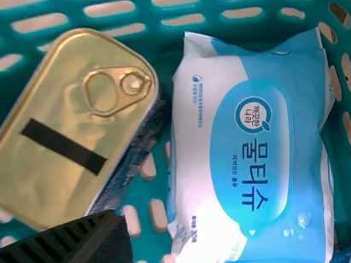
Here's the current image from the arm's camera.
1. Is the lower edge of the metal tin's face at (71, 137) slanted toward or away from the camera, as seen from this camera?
toward the camera
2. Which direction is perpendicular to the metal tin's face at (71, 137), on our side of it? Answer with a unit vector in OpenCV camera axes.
x=-0.06, y=-0.16, z=-0.98
